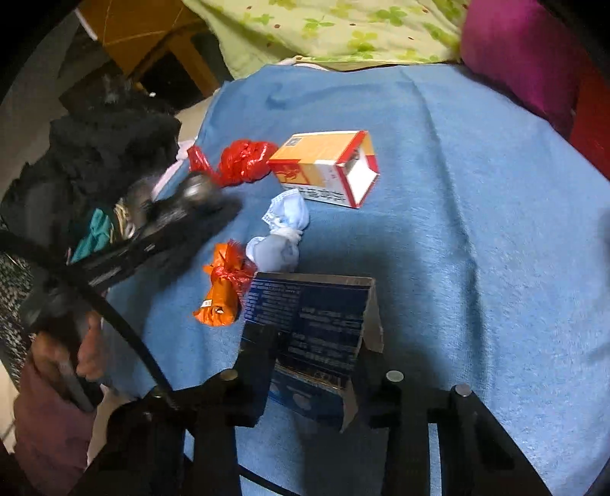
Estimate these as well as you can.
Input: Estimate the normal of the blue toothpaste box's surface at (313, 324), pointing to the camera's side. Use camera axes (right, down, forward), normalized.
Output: x=-0.57, y=-0.40, z=-0.72
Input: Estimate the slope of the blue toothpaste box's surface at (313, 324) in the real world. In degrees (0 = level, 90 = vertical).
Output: 12 deg
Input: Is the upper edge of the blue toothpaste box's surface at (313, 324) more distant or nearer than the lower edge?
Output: More distant
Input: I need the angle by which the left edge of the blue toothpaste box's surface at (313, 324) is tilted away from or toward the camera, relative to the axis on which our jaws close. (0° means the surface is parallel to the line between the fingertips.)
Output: Away from the camera by 34 deg
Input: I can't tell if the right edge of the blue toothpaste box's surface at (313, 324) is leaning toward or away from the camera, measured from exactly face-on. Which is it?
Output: Toward the camera
